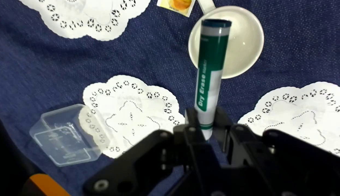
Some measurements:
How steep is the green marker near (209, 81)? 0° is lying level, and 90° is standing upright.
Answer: 3 degrees
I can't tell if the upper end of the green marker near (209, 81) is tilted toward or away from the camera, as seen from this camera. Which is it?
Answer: Toward
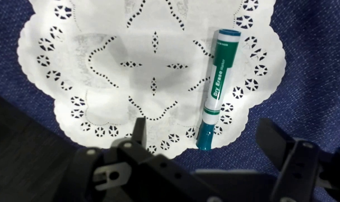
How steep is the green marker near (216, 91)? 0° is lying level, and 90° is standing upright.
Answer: 2 degrees
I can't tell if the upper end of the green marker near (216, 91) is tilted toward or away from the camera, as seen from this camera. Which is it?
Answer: Toward
